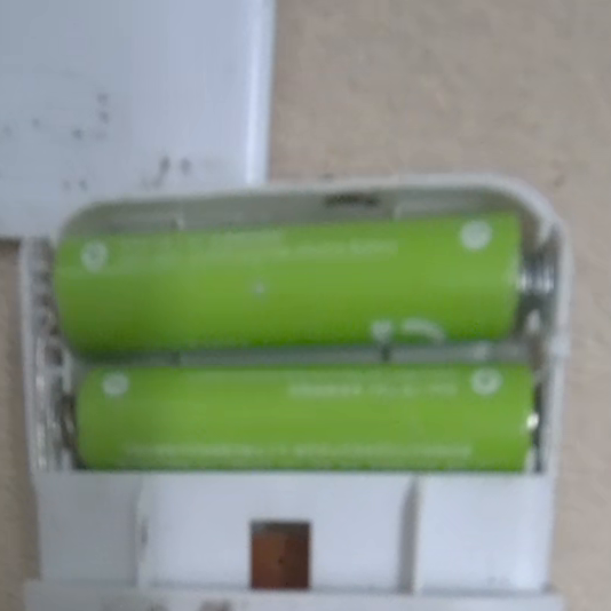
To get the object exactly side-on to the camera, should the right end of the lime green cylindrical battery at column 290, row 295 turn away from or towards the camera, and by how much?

Turn it away from the camera by 7 degrees

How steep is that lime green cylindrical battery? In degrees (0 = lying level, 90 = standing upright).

2 degrees

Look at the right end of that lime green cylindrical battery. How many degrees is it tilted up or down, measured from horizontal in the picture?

Up by 2 degrees

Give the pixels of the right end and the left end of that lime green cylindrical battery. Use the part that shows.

column 526, row 286 and column 56, row 304

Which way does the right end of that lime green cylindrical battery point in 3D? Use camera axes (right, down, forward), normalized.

x=0.99, y=-0.03, z=-0.10

